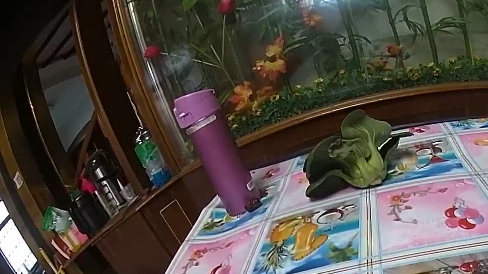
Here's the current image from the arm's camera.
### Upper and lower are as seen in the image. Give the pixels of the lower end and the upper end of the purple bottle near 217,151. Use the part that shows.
249,212 and 189,90

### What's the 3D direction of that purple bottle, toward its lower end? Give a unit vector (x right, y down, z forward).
(0.43, 0.89, 0.13)

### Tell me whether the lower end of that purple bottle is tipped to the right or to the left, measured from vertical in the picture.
to the right

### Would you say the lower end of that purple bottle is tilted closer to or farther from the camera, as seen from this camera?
farther from the camera

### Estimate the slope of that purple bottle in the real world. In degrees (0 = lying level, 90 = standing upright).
89°

